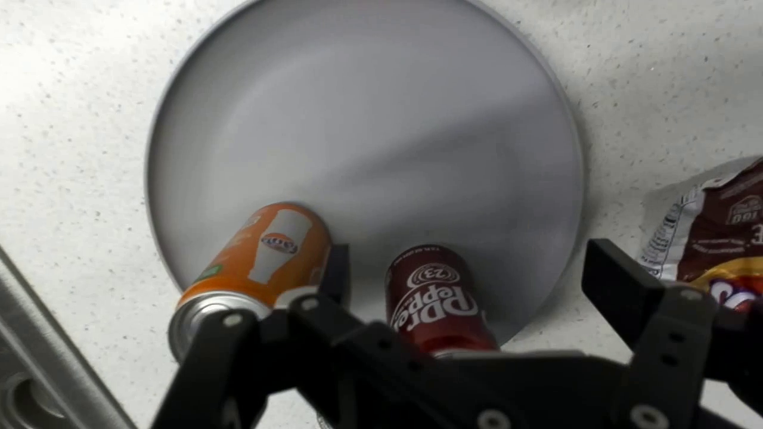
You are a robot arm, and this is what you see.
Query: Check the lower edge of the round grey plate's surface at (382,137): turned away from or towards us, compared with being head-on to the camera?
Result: away
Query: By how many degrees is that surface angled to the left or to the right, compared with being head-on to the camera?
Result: 0 degrees
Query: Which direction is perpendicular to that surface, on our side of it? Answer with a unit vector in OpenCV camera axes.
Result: x=0.00, y=0.36, z=-0.93
